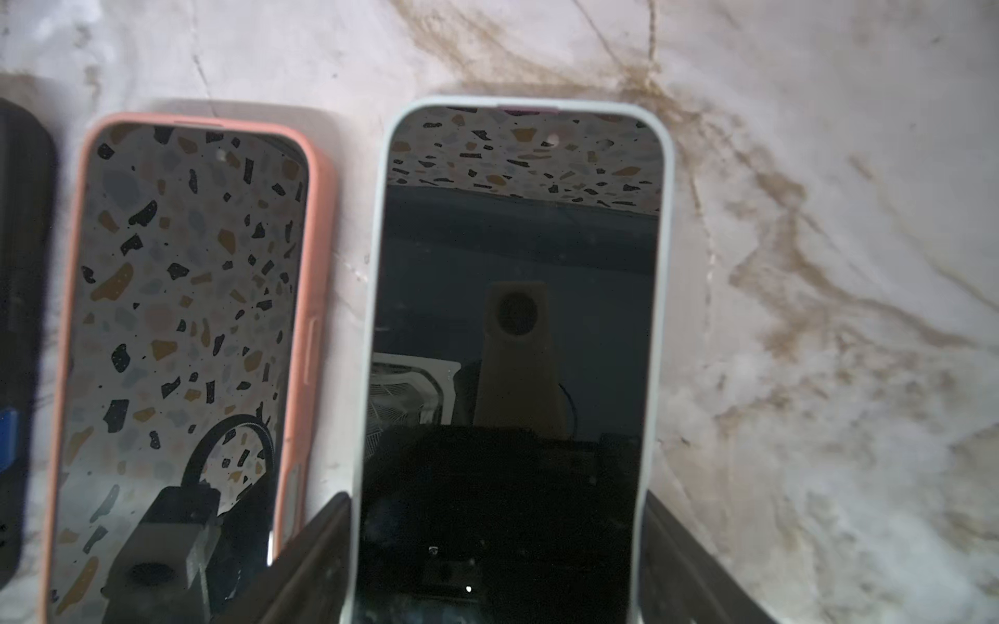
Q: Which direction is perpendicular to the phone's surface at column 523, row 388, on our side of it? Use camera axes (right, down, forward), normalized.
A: x=-0.07, y=-0.05, z=-1.00
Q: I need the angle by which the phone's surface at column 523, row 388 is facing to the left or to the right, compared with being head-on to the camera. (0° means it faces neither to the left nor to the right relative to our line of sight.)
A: 0°
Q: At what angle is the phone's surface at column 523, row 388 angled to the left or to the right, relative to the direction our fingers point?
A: 6° left
